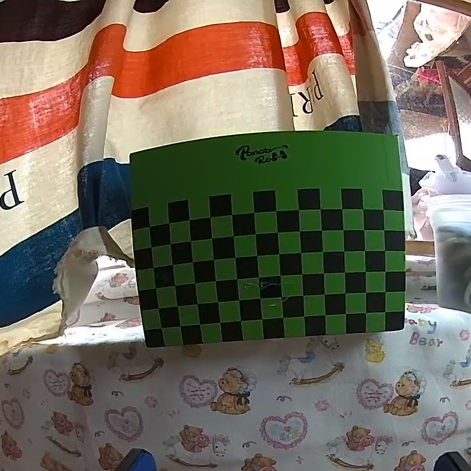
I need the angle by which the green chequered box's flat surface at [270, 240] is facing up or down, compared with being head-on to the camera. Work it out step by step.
Normal (right, down, forward): (-0.11, -0.03, -0.99)
Result: up by 1 degree
